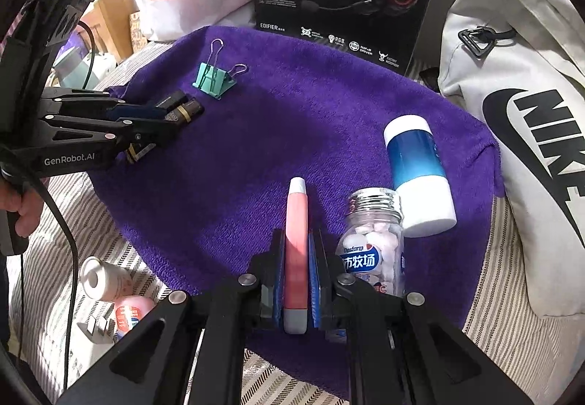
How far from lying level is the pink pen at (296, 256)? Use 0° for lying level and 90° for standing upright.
7 degrees.
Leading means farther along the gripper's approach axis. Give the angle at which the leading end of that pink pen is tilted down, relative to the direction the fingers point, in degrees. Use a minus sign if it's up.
-39
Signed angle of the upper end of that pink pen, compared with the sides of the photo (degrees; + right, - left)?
0
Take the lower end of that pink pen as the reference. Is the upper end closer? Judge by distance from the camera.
No.
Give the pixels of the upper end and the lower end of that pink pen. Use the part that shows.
(297, 177) and (296, 334)
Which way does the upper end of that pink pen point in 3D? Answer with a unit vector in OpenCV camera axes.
x=0.02, y=-0.87, z=0.50
